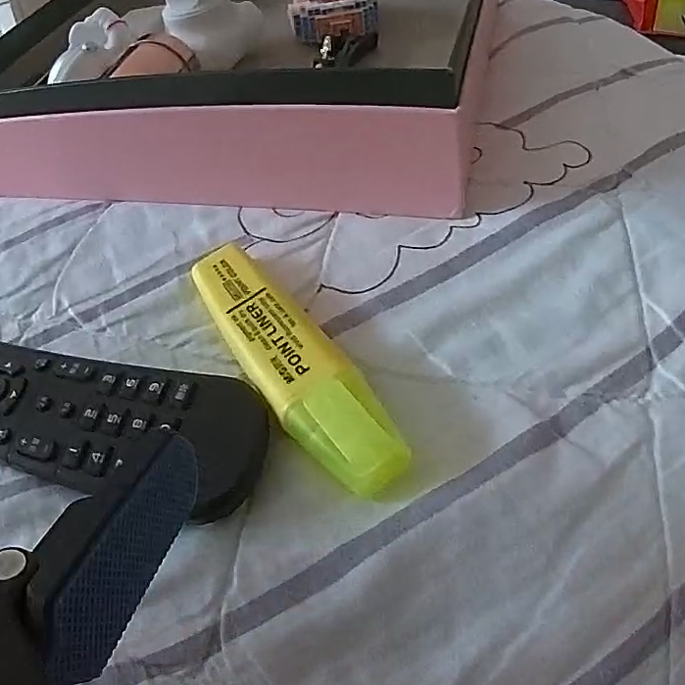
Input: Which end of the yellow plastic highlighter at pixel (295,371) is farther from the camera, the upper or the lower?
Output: upper
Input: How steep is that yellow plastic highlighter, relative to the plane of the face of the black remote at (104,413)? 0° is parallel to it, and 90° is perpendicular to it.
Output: 3°
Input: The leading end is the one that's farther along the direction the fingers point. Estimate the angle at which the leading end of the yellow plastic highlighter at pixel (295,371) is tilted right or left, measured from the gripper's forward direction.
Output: 43° left
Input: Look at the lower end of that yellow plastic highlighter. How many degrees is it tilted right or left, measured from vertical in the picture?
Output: 39° right
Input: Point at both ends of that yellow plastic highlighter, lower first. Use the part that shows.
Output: (390,482) and (206,255)
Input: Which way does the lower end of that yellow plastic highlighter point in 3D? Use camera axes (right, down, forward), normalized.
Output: [0.54, 0.58, -0.61]
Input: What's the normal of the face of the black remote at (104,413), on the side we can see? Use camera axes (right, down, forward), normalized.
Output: [-0.15, -0.60, -0.79]
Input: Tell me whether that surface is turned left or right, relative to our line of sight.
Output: left
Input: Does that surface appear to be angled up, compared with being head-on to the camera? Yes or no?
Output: yes
